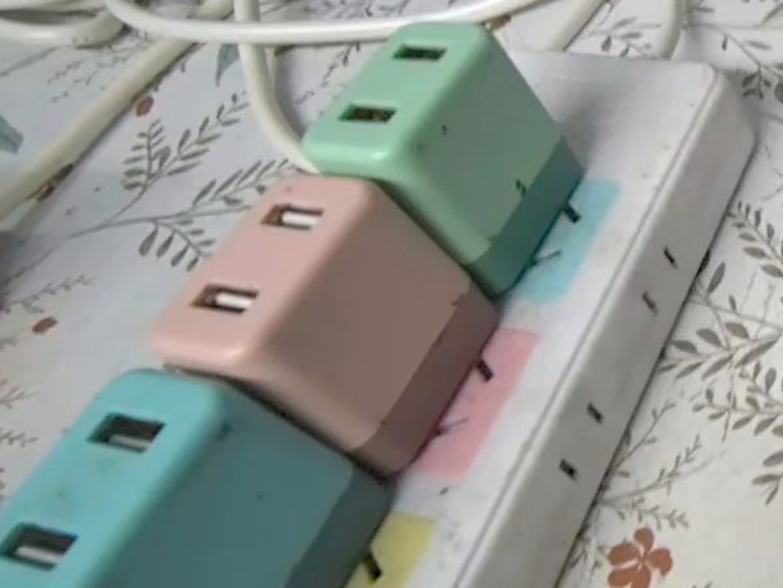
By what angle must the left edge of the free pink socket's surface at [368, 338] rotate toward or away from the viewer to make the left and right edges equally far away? Turn it 41° away from the viewer
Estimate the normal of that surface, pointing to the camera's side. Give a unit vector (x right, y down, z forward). x=0.66, y=0.14, z=-0.74
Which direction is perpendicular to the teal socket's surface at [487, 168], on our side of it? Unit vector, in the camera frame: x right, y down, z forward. x=0.68, y=0.15, z=-0.72
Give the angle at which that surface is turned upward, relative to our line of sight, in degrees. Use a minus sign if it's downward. -8
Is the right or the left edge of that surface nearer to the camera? Left
